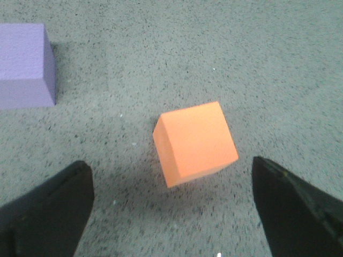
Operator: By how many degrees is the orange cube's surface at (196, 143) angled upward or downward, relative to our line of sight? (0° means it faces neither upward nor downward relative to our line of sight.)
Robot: 17 degrees up.
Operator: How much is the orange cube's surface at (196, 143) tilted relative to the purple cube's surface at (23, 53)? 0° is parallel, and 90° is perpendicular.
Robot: 1 degree.
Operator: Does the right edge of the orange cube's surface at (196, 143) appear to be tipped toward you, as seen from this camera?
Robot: No.
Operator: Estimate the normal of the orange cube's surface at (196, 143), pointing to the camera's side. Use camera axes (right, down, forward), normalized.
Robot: (0.19, -0.33, -0.93)
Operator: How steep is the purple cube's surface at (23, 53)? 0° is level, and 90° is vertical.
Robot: 1 degree.
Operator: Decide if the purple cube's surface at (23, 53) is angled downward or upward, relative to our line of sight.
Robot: Up.
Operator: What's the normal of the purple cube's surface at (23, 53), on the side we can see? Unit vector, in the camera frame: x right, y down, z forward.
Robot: (0.19, -0.35, -0.92)
